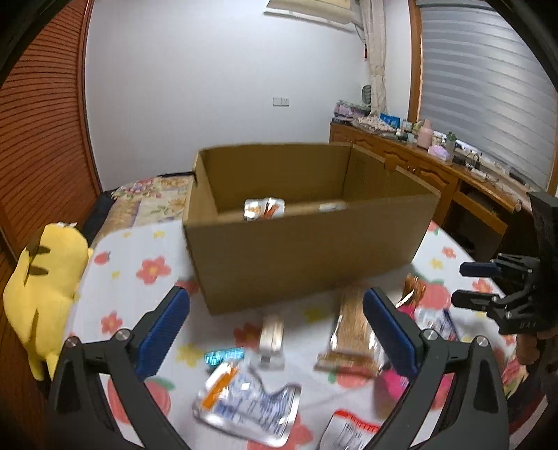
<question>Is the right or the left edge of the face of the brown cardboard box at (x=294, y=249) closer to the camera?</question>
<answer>left</answer>
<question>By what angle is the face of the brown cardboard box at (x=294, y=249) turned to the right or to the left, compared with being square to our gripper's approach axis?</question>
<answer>17 deg right</answer>
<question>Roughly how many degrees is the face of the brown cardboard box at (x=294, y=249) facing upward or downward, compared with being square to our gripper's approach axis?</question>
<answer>22 deg down</answer>
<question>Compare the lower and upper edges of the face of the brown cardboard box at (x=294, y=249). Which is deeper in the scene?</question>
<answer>lower</answer>
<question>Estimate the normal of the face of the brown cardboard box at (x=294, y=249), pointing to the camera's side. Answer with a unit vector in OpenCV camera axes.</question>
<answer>x=0.29, y=0.58, z=-0.76</answer>
